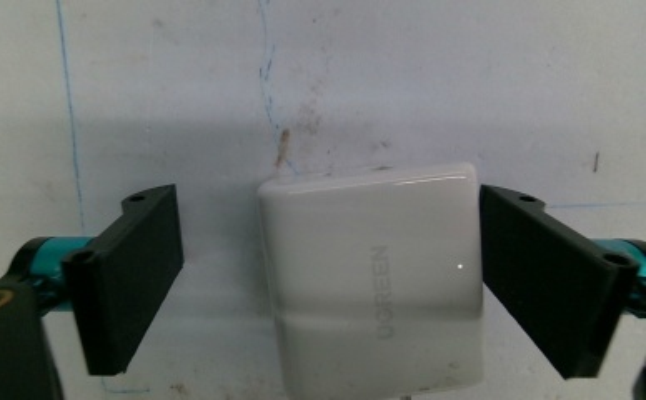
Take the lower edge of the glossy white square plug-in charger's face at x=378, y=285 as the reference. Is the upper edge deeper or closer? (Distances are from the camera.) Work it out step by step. Normal (right, down, forward): [0.08, 0.13, -0.99]
Result: Closer.
